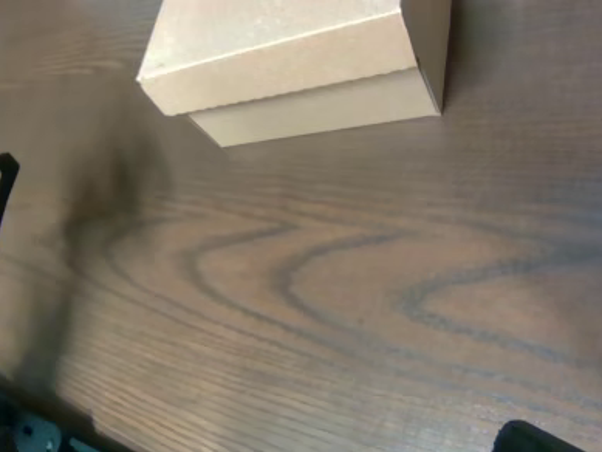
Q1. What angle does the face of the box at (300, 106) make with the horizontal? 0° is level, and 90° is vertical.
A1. 87°

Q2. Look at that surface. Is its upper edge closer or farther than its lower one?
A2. Closer

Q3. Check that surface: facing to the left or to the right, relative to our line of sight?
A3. To the left

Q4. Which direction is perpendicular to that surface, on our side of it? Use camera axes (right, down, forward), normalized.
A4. [-0.15, 0.94, -0.30]

